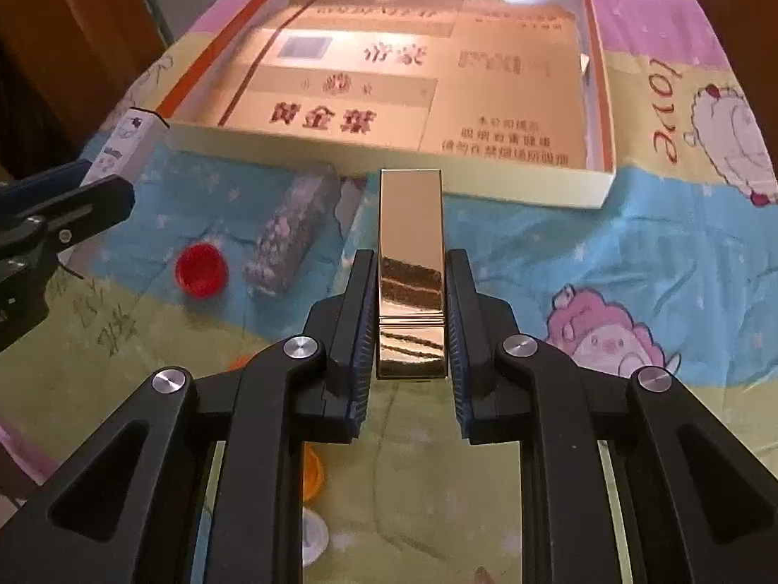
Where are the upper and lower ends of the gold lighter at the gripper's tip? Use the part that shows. 410,169 and 411,379
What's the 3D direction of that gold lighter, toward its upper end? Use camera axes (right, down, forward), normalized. x=0.02, y=-0.96, z=0.26
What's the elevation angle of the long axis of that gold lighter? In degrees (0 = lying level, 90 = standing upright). 8°
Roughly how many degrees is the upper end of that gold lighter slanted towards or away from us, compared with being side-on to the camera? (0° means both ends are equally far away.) 19° away from us
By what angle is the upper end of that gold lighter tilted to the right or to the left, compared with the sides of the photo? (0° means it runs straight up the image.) 0°
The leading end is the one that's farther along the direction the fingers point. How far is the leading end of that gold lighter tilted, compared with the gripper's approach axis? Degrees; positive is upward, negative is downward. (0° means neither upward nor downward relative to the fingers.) 41
